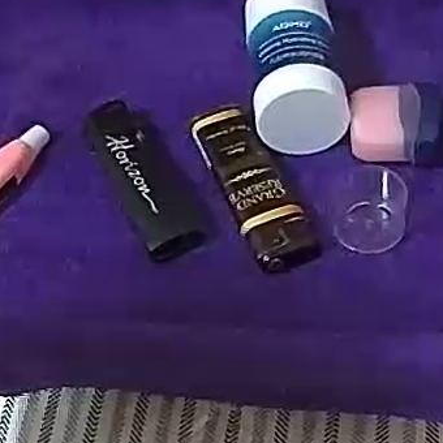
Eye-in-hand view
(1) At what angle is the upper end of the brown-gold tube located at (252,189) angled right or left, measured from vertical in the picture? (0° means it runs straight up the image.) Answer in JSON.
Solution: {"direction": "left", "degrees": 29}
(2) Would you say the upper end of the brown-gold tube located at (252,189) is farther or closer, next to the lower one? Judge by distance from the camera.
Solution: farther
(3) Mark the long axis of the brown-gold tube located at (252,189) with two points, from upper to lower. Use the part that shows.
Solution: (209,109) and (296,269)
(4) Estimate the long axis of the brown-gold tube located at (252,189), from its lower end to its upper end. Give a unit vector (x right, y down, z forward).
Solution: x=-0.36, y=-0.72, z=0.60
